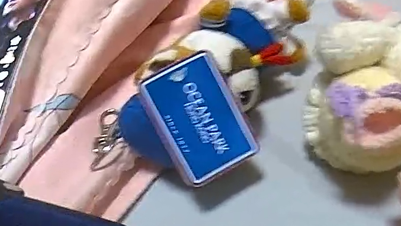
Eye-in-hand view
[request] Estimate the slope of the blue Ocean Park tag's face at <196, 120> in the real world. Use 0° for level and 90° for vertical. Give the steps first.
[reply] Normal (right, down, forward): (0.21, -0.02, -0.98)
Up: (-0.30, -0.71, -0.64)
Result: 54°
